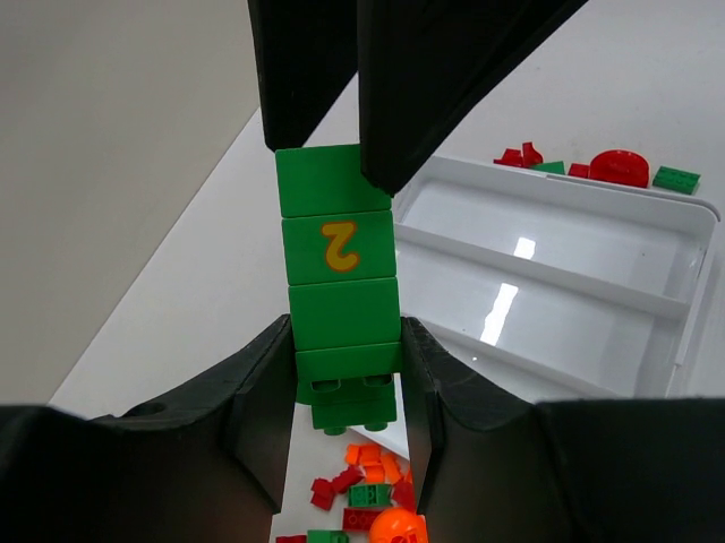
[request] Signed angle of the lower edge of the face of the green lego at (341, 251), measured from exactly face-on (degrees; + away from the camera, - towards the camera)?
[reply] 2
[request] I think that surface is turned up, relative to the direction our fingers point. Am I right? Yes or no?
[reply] yes
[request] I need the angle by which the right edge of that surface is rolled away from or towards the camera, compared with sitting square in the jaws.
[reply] away by 3°
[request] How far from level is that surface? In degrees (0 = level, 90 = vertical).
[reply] 42°
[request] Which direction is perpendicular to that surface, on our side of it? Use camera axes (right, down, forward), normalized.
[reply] x=0.03, y=0.09, z=-1.00
